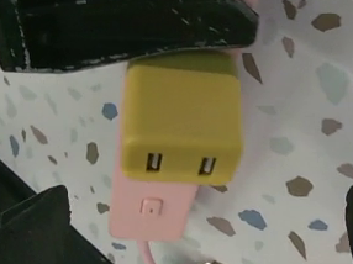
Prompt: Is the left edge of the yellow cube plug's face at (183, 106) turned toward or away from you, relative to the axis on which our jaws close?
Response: Toward.

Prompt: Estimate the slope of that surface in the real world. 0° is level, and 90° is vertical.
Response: 70 deg.

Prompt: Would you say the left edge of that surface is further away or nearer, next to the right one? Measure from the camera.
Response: Nearer.

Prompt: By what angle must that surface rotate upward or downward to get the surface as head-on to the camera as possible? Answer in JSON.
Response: {"turn": "down", "degrees": 35}

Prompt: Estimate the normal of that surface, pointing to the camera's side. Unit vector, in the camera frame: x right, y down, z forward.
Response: [0.11, -0.53, -0.84]

